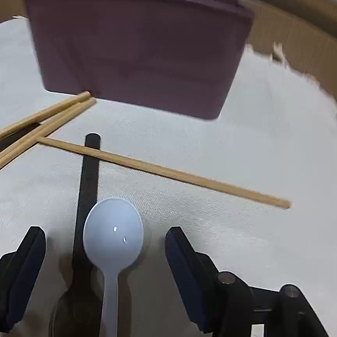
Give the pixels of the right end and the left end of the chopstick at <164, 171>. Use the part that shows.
<290, 206> and <36, 139>
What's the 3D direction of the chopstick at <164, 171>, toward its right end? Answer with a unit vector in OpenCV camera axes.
[0.97, 0.25, 0.05]
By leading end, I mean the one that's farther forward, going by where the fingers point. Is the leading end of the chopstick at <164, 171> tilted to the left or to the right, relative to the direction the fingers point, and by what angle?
Left by 74 degrees.
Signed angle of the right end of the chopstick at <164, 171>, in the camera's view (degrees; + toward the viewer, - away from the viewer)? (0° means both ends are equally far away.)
-3
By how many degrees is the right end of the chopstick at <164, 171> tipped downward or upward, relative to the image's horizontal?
Down by 15 degrees.
